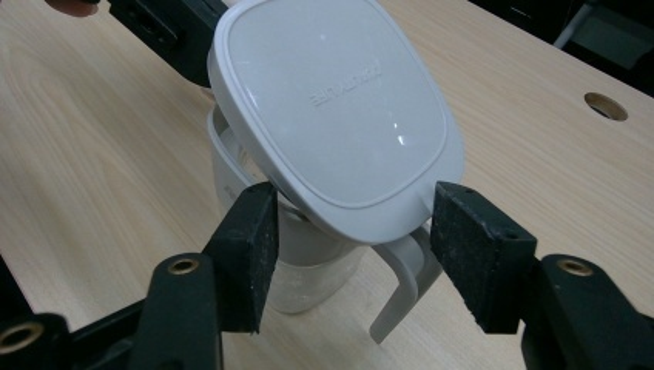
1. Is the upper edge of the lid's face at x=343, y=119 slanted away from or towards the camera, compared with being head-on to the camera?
Away from the camera
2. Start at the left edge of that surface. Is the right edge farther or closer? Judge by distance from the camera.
Farther
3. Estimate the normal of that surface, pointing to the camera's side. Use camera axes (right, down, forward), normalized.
x=0.40, y=-0.15, z=-0.90
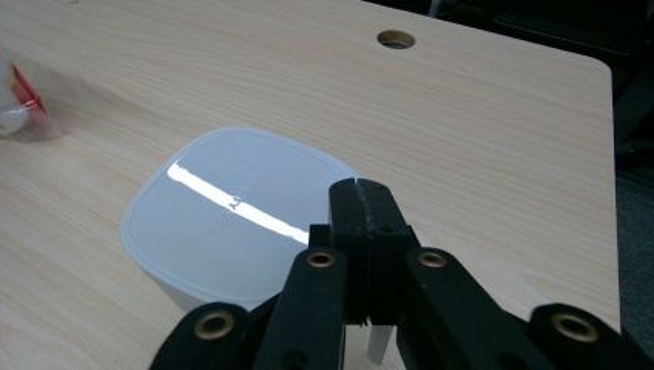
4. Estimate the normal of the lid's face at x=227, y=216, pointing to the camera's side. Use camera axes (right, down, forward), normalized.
x=0.03, y=-0.62, z=-0.78
